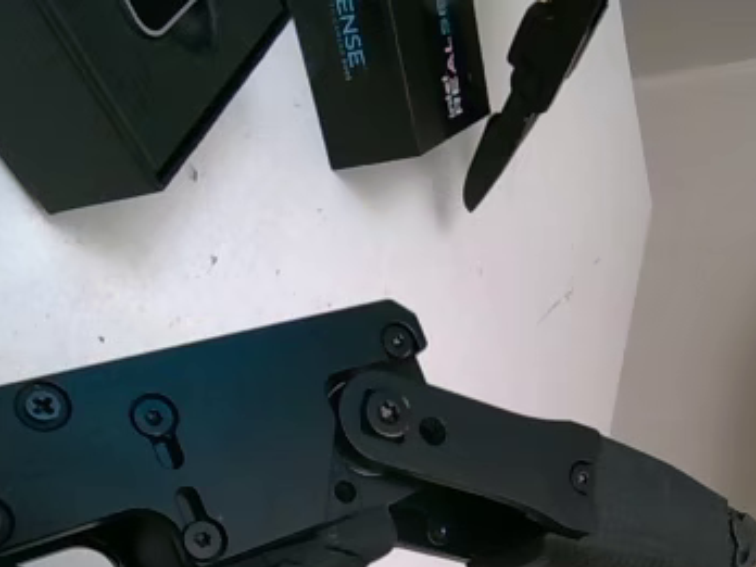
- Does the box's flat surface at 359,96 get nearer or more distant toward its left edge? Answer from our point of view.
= More distant.
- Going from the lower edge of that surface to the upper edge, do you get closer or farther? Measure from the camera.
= Closer.
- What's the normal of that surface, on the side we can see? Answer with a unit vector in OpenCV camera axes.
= (-0.31, 0.32, -0.89)
